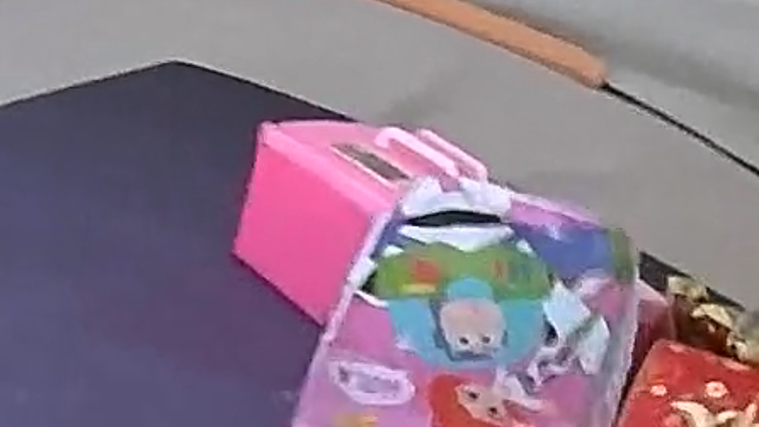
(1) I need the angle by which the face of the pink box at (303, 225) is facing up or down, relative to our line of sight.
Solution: Down by 3 deg.
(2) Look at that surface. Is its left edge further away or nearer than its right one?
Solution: Further away.
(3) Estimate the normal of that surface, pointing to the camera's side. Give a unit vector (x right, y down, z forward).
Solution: (-0.68, 0.01, -0.73)
